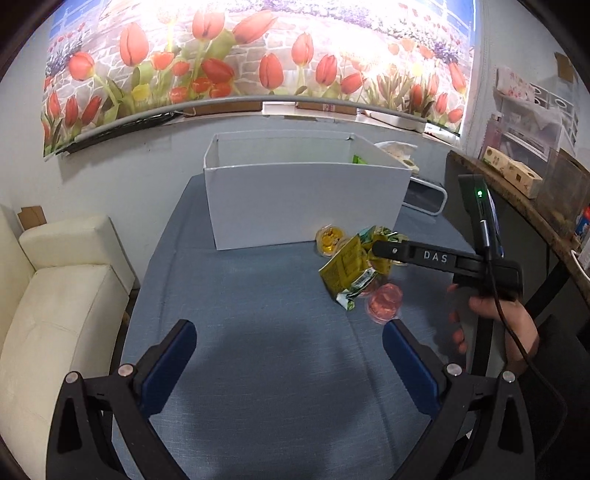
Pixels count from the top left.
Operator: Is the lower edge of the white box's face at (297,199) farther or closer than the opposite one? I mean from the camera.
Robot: farther
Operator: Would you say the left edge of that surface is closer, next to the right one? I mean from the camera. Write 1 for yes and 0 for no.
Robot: 1
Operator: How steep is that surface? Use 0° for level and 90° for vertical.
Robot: 90°
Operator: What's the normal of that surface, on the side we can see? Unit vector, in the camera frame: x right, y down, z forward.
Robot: x=0.24, y=0.63, z=-0.74
